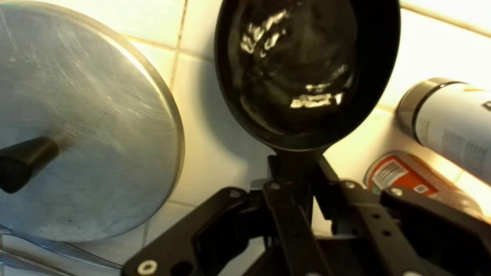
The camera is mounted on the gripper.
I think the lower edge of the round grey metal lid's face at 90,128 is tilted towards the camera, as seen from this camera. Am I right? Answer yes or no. no
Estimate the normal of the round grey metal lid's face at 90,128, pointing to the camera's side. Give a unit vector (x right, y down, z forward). x=0.06, y=0.39, z=-0.92
